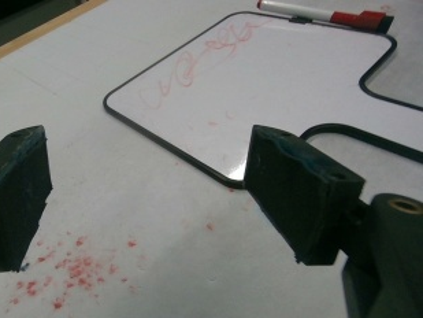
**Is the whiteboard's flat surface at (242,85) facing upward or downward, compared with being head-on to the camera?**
Upward

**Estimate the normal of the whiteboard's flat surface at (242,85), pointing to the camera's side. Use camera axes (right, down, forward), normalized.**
x=-0.02, y=-0.68, z=-0.73

